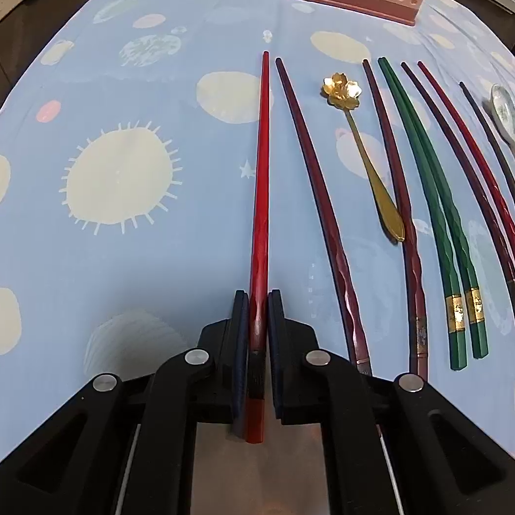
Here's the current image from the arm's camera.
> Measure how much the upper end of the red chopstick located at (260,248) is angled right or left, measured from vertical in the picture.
2° right
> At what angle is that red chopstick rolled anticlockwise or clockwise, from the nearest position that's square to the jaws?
3° clockwise
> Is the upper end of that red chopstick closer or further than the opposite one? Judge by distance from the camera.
further
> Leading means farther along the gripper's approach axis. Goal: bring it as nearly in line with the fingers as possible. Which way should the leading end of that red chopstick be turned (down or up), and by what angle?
turn it 47° down
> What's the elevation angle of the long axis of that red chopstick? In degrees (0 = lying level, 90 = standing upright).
2°
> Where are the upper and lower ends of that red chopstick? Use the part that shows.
(265,51) and (253,443)
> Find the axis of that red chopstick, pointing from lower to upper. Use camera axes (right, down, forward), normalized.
(0.03, -0.94, 0.35)
